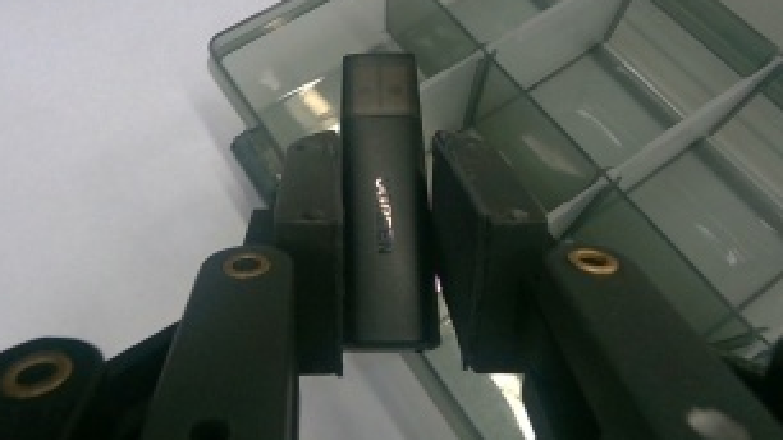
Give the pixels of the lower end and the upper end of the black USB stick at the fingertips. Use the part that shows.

(394,350) and (377,55)

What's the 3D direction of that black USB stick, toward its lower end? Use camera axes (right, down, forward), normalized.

x=0.05, y=0.91, z=-0.41

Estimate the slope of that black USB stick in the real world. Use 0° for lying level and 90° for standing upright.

4°

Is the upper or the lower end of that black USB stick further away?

upper

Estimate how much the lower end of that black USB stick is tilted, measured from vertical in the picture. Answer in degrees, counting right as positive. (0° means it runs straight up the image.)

3

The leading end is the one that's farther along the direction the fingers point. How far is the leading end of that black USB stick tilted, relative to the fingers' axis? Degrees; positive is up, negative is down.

45

